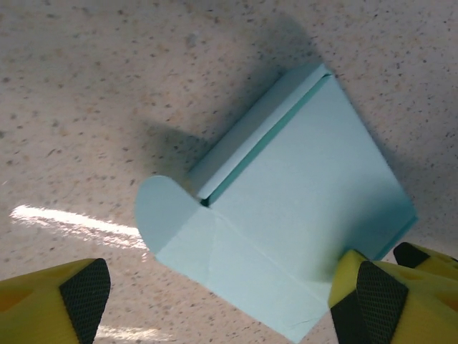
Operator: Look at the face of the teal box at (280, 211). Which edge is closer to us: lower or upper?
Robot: Upper
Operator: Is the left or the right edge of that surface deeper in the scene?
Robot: Right
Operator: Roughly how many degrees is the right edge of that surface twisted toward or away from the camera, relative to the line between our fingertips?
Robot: 20 degrees away
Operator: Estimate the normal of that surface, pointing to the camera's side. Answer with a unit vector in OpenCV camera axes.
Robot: (0.32, 0.28, -0.90)
